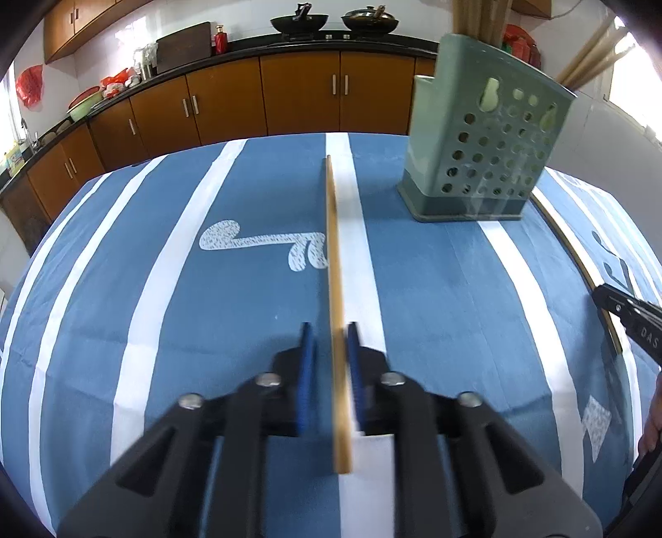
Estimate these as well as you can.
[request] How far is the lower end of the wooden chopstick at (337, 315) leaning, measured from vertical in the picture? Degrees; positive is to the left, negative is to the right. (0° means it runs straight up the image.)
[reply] -3
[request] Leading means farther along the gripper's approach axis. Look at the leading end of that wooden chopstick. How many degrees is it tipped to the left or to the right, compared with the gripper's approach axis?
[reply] 2 deg left
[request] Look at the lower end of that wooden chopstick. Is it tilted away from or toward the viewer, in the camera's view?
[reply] toward
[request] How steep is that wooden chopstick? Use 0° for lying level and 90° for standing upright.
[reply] 0 deg
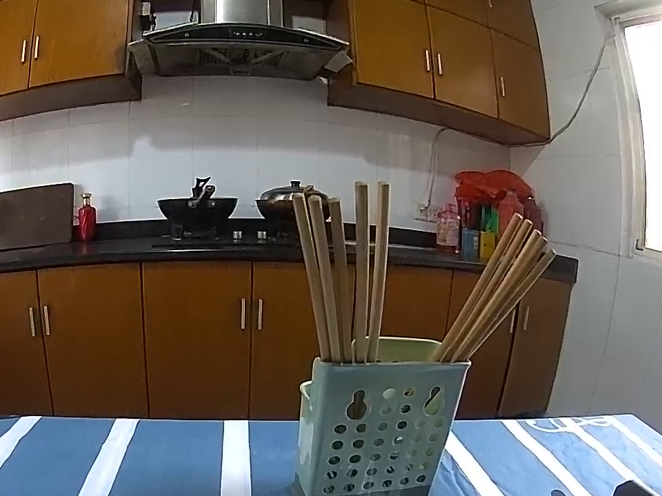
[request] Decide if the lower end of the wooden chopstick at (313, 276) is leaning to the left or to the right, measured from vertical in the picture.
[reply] right
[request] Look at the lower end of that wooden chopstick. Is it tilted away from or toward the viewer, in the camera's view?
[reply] away
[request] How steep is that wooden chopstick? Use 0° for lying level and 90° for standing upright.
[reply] 63 deg
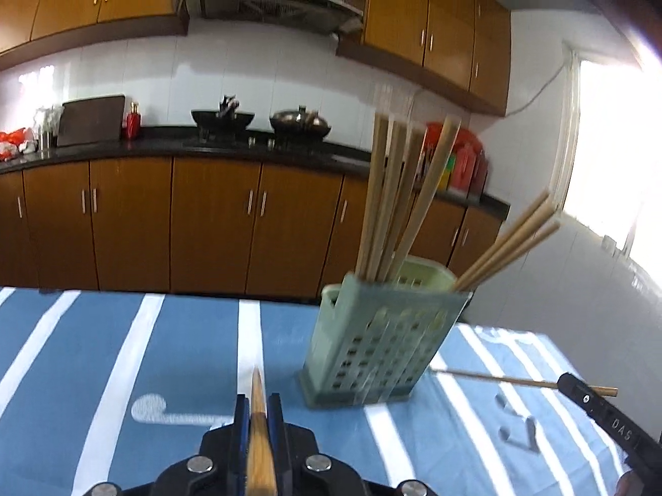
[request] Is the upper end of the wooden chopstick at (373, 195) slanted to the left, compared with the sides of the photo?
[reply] no
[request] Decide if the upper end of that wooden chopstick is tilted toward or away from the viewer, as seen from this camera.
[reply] toward
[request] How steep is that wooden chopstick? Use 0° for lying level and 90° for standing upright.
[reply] 65 deg
